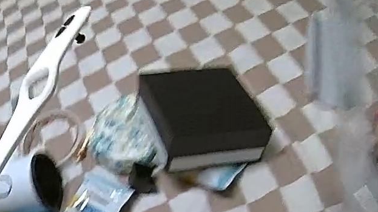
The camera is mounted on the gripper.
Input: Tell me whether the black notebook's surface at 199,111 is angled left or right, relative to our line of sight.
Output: right
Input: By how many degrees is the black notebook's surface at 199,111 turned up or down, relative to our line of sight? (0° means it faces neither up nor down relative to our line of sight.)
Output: 41° up
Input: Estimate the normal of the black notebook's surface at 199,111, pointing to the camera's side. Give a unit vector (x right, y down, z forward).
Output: (0.15, -0.65, -0.74)
